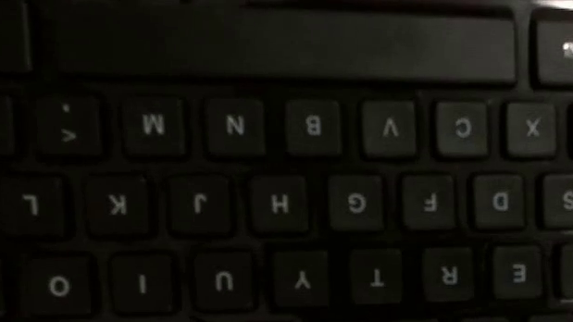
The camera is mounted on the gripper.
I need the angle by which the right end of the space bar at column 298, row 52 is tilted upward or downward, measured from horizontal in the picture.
down by 1°

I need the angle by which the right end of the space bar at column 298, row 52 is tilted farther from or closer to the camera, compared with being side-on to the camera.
closer by 3°

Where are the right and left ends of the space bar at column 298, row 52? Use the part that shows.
column 516, row 55 and column 47, row 49

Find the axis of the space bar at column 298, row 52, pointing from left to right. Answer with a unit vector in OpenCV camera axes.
x=1.00, y=-0.04, z=-0.08

